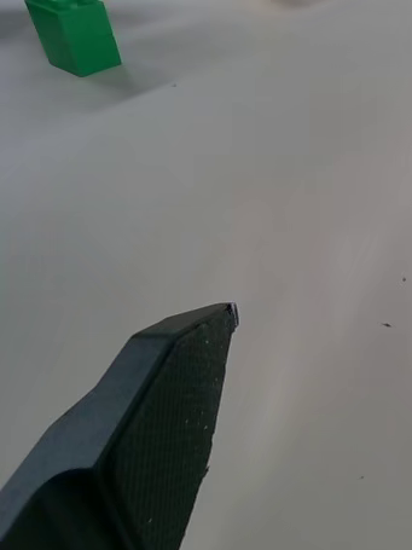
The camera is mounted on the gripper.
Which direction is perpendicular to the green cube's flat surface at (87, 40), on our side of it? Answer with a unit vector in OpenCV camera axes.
(0.72, 0.52, -0.45)

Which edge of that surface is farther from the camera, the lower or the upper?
The lower edge

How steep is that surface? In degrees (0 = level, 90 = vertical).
79 degrees

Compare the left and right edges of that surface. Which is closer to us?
The left edge

